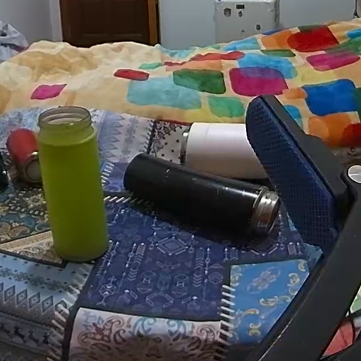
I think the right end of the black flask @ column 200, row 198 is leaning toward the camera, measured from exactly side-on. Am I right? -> yes
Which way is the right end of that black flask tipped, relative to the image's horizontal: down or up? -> down
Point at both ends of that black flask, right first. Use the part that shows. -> column 275, row 220 and column 125, row 171
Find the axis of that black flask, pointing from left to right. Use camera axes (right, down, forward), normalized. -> x=0.85, y=0.32, z=-0.41
